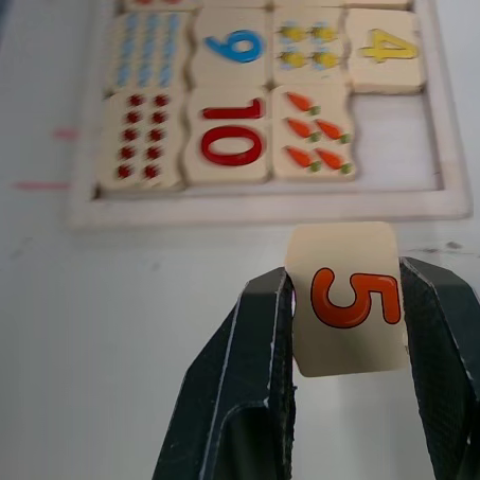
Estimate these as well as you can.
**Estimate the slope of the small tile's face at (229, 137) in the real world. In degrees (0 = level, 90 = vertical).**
3°

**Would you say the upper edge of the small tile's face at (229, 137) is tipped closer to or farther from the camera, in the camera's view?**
Farther

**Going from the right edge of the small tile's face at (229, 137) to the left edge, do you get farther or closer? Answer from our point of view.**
Farther

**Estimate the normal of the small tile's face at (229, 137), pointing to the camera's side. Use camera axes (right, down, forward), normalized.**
(-0.12, -0.32, -0.94)

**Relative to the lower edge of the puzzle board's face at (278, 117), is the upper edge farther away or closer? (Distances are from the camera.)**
Farther away

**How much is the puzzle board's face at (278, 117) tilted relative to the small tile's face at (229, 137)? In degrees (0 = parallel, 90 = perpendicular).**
2°

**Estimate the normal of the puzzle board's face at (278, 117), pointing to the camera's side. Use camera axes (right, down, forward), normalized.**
(-0.11, -0.30, -0.95)

